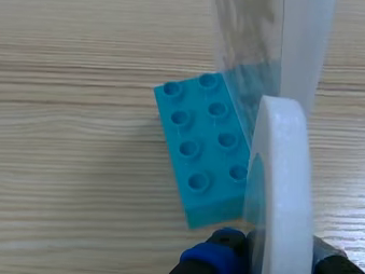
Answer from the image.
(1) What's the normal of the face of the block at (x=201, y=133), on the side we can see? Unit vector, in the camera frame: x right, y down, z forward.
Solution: [-0.19, -0.55, -0.81]
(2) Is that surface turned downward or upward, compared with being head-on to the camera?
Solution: up
